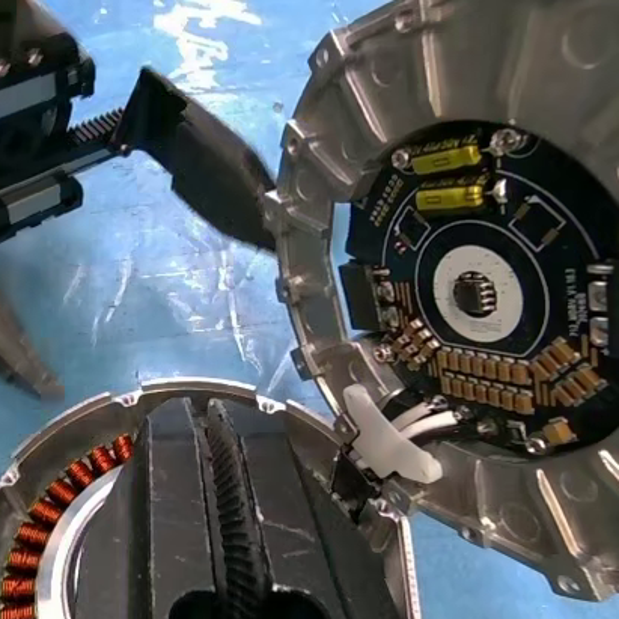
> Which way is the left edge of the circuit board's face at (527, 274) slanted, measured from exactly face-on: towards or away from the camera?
Away.
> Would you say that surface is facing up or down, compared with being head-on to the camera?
Down.
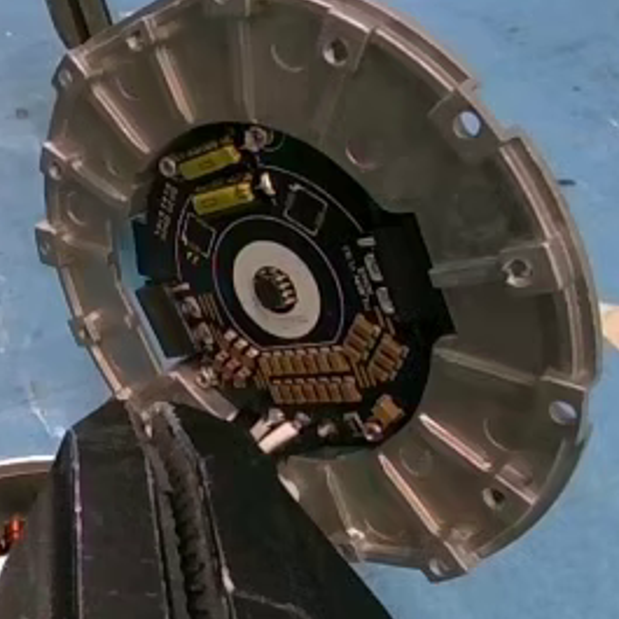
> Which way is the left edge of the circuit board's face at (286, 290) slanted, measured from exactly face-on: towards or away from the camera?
Away.
